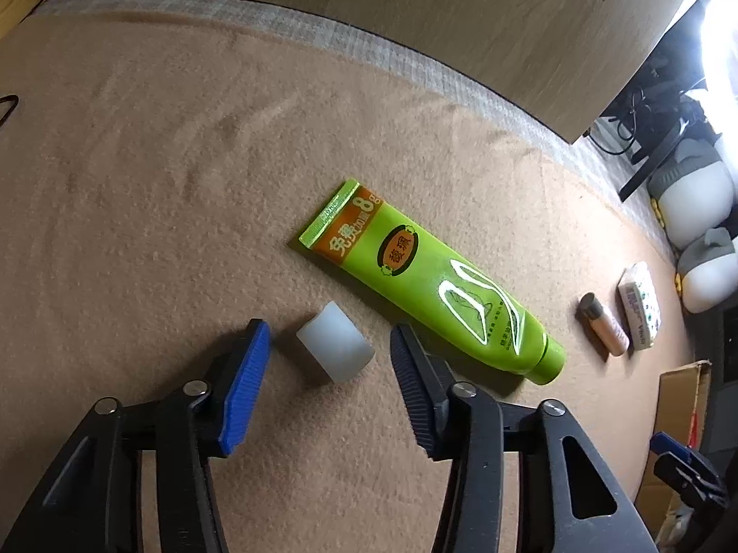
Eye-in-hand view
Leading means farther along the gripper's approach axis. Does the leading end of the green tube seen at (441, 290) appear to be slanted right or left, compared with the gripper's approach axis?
Left.
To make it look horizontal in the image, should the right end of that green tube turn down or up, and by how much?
Turn it up by 36°.
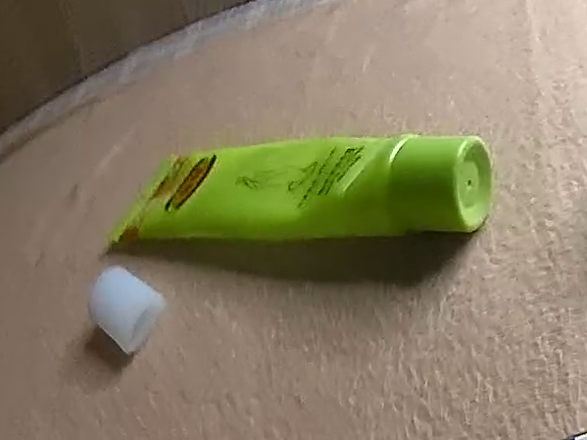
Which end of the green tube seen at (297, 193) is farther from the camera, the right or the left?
The left end.
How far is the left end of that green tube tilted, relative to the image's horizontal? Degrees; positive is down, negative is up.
3
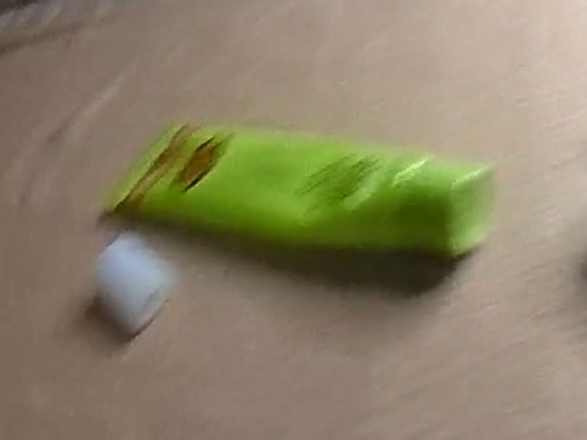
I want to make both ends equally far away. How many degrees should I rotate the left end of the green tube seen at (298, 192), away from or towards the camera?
Turn it towards the camera by 39°.
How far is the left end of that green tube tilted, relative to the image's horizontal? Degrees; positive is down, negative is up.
-7
